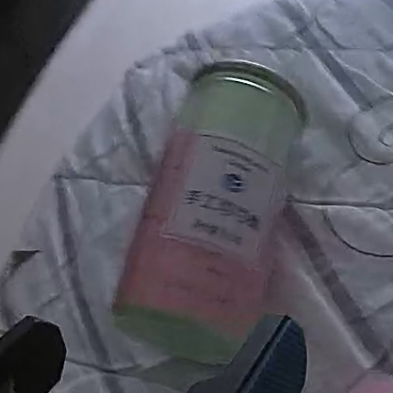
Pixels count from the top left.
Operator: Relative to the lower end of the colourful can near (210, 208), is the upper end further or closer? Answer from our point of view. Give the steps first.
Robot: Ends: upper (255, 63); lower (178, 356)
Axis, lower to upper (right, down, forward): [0.26, -0.87, 0.42]
Result: further
